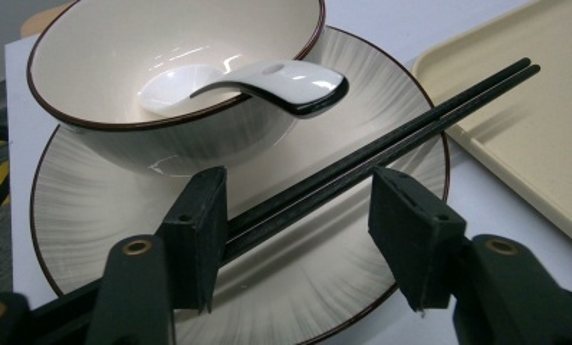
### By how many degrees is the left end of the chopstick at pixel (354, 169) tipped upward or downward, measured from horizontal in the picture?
down by 30 deg

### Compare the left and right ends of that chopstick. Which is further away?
right

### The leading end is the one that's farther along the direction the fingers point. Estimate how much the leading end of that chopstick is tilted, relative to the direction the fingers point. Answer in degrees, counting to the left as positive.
-59

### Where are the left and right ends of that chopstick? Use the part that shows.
(214, 250) and (535, 63)

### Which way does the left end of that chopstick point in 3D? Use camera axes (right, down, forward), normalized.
[-0.80, 0.42, -0.43]

